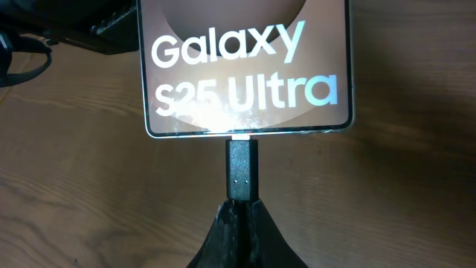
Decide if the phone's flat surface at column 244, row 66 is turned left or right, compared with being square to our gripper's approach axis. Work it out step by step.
Normal (right, down, forward): x=-0.22, y=0.10, z=-0.97
Fingers: x=0.00, y=-0.42, z=0.91
Result: Left.
